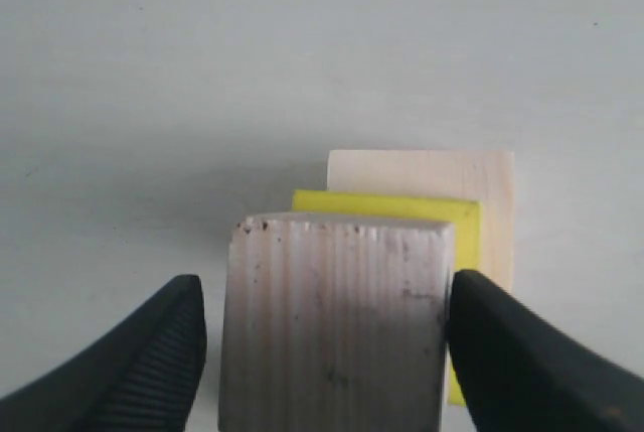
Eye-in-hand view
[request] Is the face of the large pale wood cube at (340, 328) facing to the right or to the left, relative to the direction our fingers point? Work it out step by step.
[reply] Normal (right, down, forward): (-0.15, -0.01, -0.99)
Fingers: (-0.01, -0.43, 0.90)
Result: Left.
